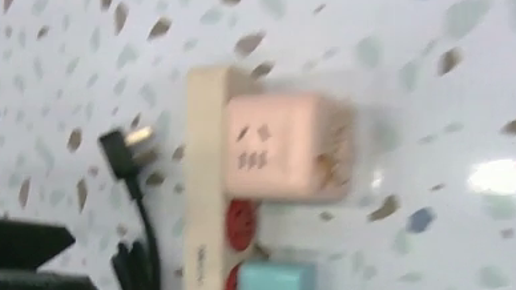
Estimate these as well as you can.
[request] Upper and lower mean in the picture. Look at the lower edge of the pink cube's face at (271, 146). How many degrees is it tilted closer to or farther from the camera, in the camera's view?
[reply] 7° closer.
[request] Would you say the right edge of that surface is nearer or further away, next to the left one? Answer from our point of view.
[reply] Nearer.
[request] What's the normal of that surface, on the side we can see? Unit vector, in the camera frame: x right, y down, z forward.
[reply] [-0.51, -0.11, -0.85]
